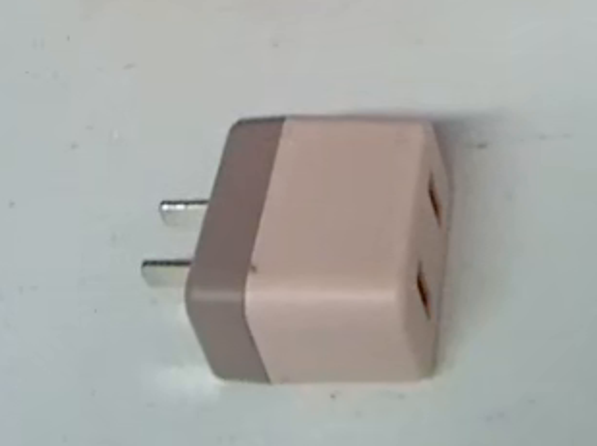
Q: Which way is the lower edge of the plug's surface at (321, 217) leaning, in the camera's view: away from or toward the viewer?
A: toward
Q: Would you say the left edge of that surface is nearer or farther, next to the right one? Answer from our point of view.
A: farther
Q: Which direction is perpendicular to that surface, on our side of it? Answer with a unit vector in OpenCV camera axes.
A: [-0.26, -0.57, -0.78]
